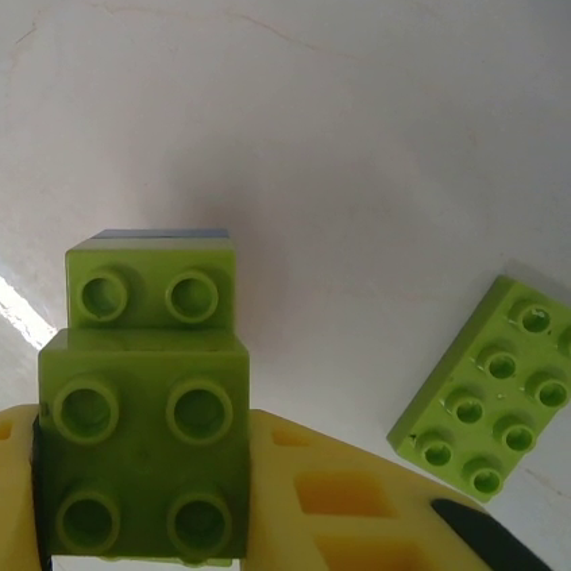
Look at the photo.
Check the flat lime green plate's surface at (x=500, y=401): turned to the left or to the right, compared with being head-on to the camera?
Right.
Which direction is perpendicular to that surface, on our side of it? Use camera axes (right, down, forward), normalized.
[0.08, 0.16, -0.98]
